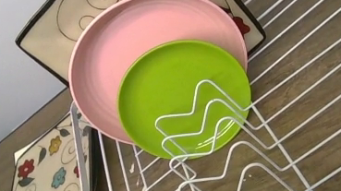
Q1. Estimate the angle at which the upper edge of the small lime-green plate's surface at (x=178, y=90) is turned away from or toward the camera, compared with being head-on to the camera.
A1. 20° toward

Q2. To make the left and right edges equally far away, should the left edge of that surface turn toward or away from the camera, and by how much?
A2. turn it 2° away from the camera

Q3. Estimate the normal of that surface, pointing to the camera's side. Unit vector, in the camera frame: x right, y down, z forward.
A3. (0.02, 0.35, -0.94)

